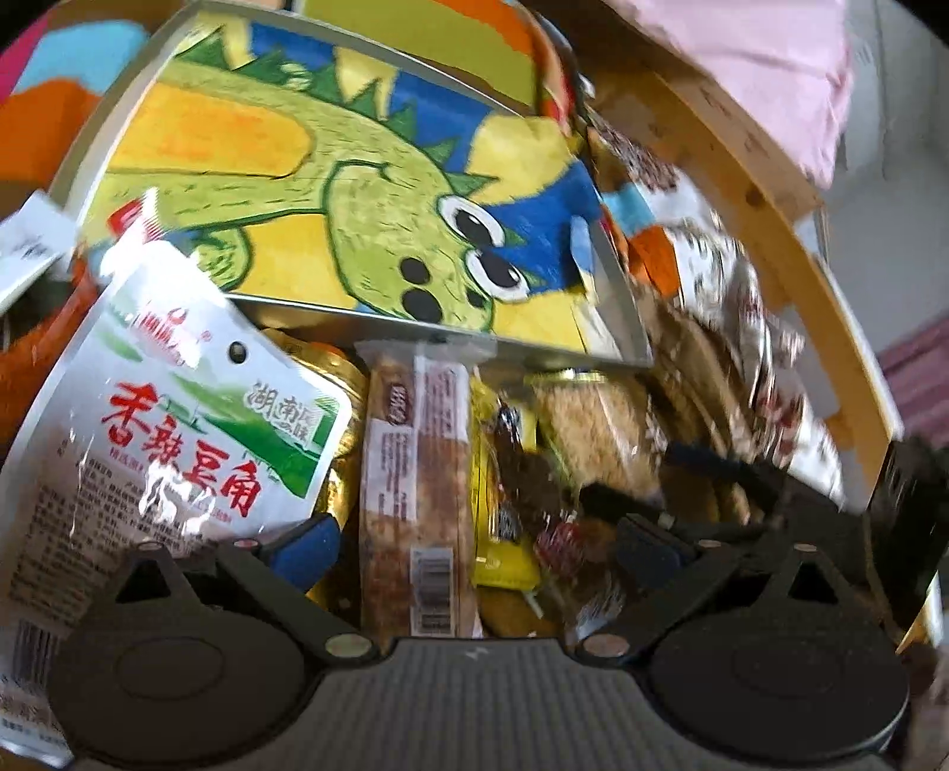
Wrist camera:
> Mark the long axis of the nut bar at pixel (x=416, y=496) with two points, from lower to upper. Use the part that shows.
(x=415, y=641) and (x=421, y=350)
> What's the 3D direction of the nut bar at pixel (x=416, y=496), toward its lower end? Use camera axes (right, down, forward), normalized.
x=0.01, y=0.89, z=-0.45
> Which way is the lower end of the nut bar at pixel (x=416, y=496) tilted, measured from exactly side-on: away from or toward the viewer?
toward
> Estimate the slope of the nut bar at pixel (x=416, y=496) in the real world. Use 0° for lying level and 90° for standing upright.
0°
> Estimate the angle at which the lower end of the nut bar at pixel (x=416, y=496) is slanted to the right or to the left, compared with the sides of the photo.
left by 1°
